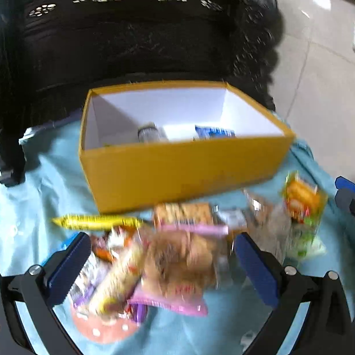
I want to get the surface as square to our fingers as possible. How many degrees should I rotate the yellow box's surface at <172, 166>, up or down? Turn it up by 34 deg
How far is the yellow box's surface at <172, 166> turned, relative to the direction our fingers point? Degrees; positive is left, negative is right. -18
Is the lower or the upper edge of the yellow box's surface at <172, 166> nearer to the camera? The upper edge
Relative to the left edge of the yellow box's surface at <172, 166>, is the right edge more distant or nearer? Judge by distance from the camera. More distant
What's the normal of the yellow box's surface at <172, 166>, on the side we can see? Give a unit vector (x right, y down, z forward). (0.32, 0.71, -0.63)
